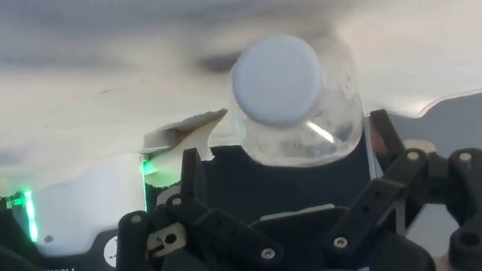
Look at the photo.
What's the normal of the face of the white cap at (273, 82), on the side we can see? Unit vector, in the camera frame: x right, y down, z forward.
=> (-0.09, -0.07, -0.99)
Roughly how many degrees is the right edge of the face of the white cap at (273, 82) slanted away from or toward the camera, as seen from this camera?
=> 1 degree toward the camera
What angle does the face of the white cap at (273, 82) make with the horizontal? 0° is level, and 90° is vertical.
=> 90 degrees
